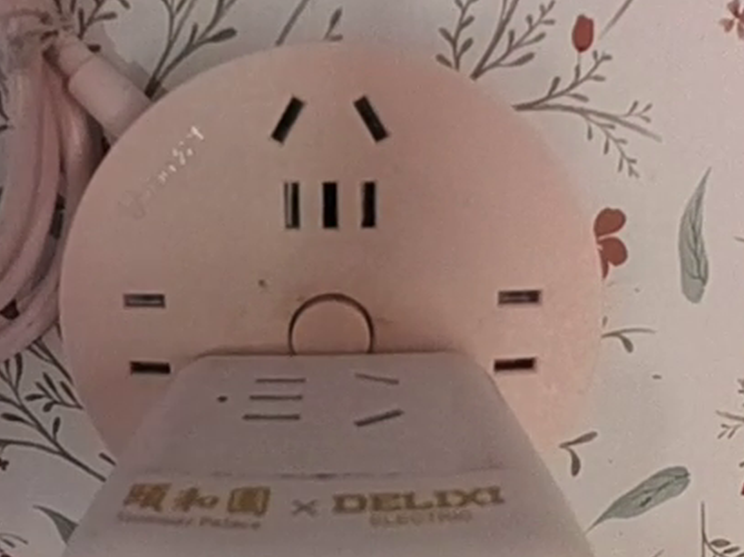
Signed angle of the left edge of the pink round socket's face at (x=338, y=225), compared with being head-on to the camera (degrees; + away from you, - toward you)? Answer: -1
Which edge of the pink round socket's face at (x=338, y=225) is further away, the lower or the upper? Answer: Lower
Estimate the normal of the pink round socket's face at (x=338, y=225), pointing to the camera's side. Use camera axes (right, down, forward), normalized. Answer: [0.07, 0.23, -0.97]
